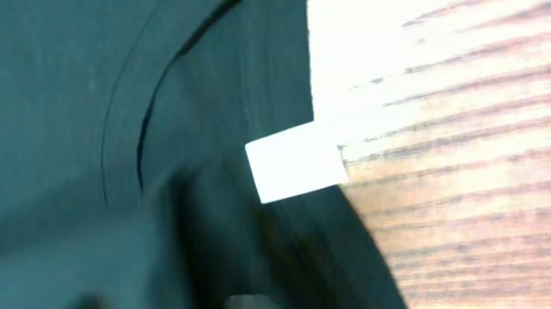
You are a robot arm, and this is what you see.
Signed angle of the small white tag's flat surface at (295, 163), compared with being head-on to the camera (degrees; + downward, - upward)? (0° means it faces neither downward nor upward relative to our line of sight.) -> 0
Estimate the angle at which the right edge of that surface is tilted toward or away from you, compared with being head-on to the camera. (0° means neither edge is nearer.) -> 0°.
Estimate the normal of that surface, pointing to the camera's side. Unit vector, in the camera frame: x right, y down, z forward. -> x=-0.05, y=-0.01, z=-1.00
